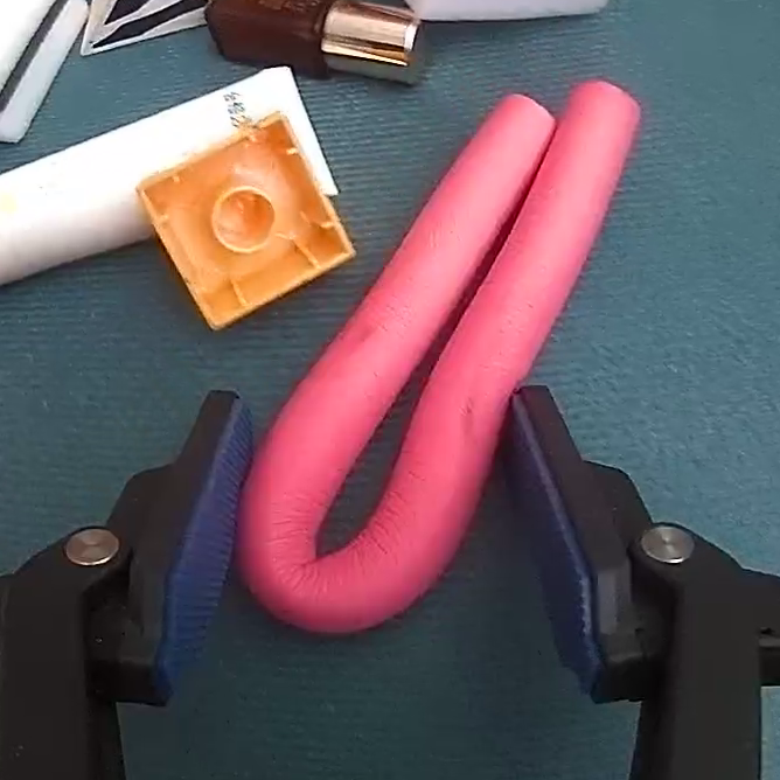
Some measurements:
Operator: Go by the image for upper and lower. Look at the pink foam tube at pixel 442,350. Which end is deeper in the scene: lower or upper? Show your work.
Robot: Ends: upper 597,76; lower 273,614
Axis, lower to upper (right, down, forward): [0.52, -0.84, 0.18]
Result: upper
